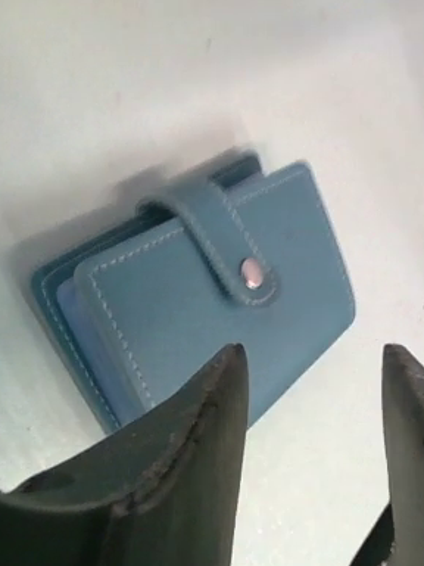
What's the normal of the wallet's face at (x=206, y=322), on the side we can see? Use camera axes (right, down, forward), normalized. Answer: (0.66, -0.07, -0.75)
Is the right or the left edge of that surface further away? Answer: Right
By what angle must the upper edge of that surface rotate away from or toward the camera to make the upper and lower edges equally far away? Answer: Turn it 2 deg toward the camera
